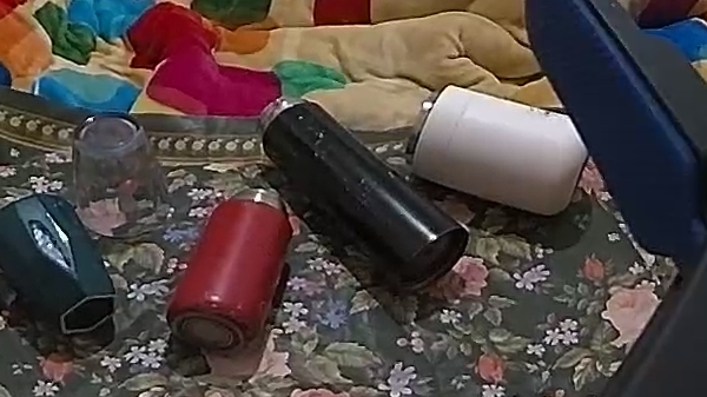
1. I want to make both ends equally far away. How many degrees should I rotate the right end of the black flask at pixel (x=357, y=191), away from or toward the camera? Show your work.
Ends: right (x=449, y=269); left (x=267, y=107)
Axis, left to right (right, down, forward): [0.60, 0.59, -0.55]
Result: Turn it away from the camera by 35 deg.
